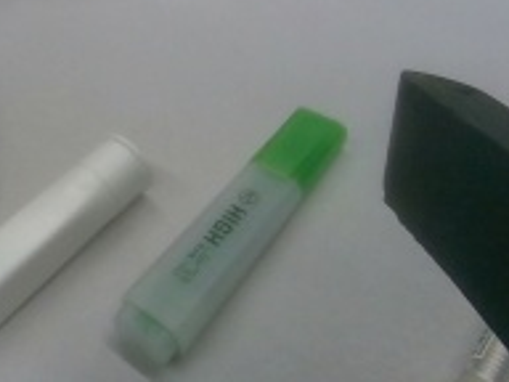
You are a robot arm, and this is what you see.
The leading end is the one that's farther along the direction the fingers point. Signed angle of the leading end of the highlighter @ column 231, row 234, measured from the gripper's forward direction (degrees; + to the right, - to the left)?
42
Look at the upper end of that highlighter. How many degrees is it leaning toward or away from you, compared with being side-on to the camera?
34 degrees away
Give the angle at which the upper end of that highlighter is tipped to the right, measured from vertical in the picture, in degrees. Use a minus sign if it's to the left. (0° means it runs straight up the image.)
39
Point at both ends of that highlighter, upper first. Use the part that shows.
column 327, row 115 and column 128, row 359
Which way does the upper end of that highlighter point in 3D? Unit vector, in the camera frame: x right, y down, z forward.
x=0.52, y=-0.62, z=0.59
